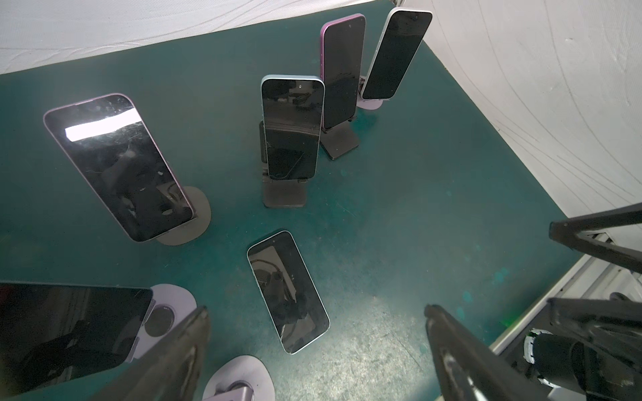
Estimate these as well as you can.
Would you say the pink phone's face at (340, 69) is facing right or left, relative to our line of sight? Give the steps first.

Normal (right, down, forward): [0.56, 0.68, -0.48]
Result: Right

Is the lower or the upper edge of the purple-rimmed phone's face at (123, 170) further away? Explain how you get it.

Normal (right, down, forward): [0.49, 0.35, -0.80]
Result: Lower

